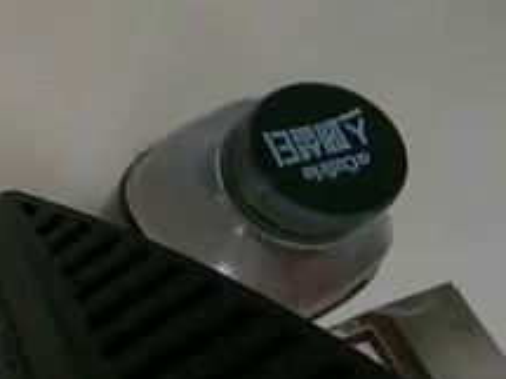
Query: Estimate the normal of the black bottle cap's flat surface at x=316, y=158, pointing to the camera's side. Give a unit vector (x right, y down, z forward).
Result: [0.35, -0.36, -0.86]
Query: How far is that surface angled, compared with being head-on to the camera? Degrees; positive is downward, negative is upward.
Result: -25
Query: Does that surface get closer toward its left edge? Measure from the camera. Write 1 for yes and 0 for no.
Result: 1
